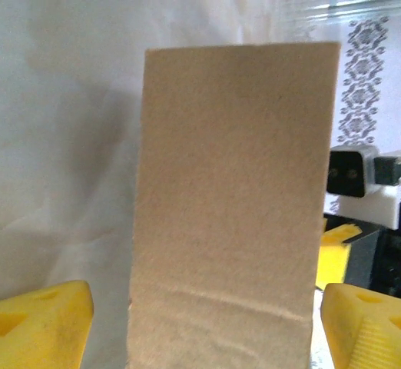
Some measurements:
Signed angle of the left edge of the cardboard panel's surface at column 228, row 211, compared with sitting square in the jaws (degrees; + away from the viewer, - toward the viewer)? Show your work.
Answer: Normal (right, down, forward): x=-0.30, y=0.10, z=-0.95
Line between the fingertips: x=1.00, y=0.01, z=-0.02
Result: 16
